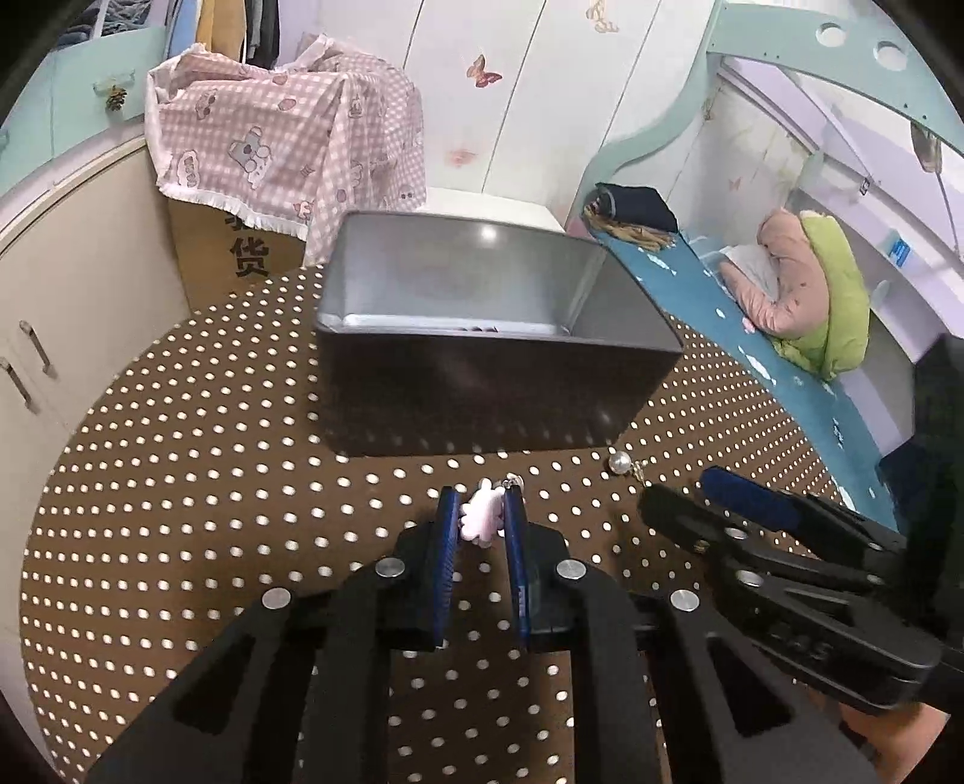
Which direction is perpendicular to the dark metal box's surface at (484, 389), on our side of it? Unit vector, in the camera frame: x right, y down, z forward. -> x=0.18, y=0.76, z=-0.63
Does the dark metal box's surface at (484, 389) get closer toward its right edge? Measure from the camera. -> nope
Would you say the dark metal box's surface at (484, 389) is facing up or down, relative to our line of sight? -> down
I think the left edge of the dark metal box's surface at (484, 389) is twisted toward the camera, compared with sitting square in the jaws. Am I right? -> yep
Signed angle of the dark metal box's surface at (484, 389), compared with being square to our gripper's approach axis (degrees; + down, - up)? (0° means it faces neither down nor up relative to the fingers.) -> 37
